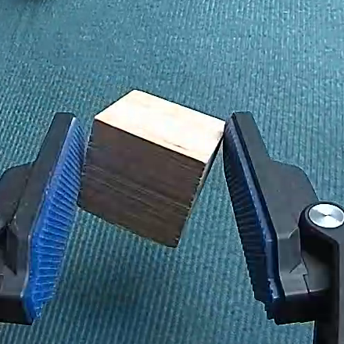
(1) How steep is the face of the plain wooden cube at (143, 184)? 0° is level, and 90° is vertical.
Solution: 50 deg.
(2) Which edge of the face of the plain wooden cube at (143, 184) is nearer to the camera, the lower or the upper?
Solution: The upper edge.
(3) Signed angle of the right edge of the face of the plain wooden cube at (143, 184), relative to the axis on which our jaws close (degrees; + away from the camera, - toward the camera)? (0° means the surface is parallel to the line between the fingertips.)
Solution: -21
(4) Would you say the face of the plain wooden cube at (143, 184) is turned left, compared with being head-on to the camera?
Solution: Yes.
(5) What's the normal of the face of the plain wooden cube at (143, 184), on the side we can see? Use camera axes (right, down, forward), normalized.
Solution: (-0.33, 0.45, -0.83)
